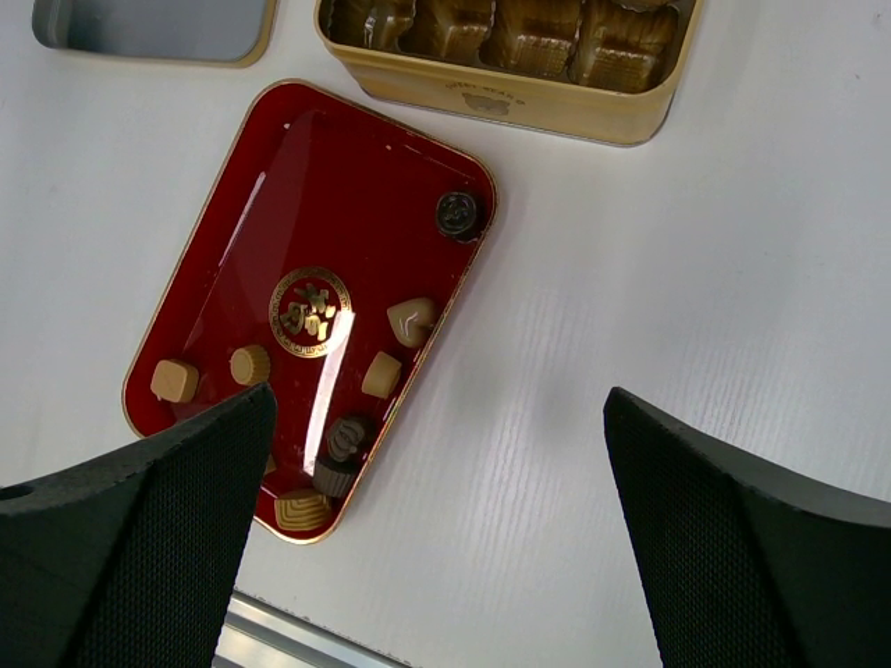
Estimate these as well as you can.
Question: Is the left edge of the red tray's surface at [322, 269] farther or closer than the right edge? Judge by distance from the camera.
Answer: farther

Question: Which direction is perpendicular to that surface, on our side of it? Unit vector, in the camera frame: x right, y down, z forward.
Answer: x=-0.25, y=-0.03, z=-0.97

